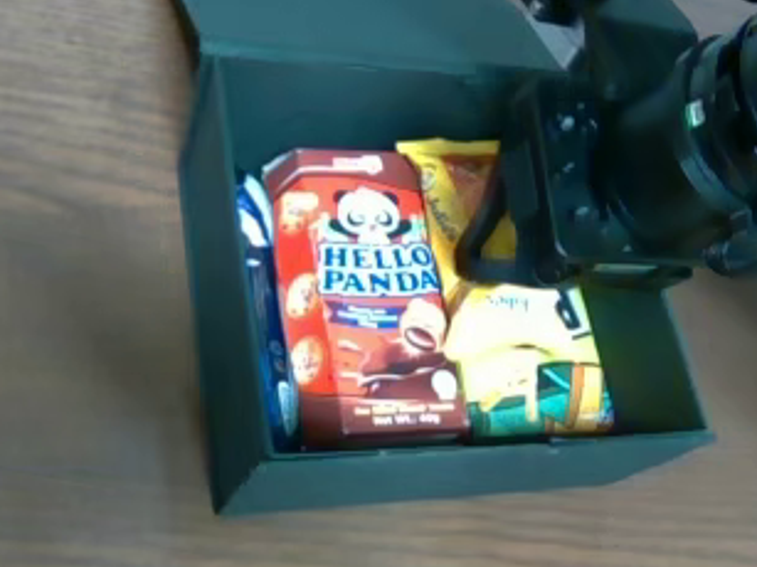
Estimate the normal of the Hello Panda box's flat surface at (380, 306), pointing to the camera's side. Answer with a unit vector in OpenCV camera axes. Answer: [0.30, -0.48, -0.83]
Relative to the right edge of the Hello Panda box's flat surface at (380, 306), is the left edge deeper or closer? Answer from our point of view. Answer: Closer.
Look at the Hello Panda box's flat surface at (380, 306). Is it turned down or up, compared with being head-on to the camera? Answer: Up.
